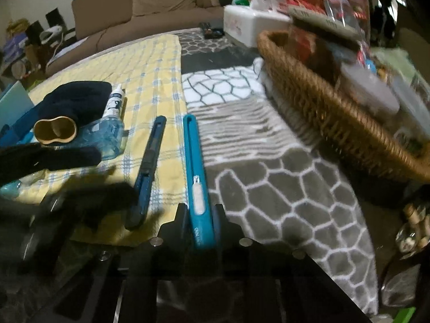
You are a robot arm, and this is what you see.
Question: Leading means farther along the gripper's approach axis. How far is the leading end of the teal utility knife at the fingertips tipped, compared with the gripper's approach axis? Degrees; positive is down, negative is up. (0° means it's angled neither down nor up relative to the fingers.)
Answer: -37

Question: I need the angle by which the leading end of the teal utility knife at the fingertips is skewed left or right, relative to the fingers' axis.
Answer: 8 degrees left

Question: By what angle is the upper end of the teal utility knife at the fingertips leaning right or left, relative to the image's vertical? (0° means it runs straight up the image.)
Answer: 7 degrees left

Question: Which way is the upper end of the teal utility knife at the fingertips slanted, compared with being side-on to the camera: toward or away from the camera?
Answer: away from the camera

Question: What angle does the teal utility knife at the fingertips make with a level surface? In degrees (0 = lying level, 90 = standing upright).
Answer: 4 degrees

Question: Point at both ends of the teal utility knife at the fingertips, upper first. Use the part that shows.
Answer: [188, 114] and [205, 249]

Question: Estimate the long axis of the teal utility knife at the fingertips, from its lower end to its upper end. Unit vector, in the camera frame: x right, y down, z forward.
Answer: x=-0.17, y=-0.78, z=0.61

